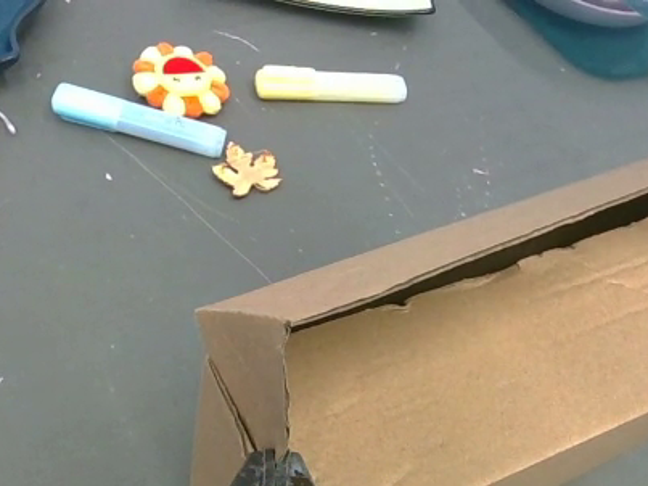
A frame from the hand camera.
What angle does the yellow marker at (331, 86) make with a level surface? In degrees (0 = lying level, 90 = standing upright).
2 deg
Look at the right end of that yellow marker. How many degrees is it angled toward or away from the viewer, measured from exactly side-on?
19 deg away
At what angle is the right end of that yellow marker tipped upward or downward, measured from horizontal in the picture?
3 deg down
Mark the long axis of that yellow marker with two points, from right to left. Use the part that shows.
(406, 90) and (256, 82)
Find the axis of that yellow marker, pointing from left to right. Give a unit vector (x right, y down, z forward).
[0.95, 0.00, 0.33]
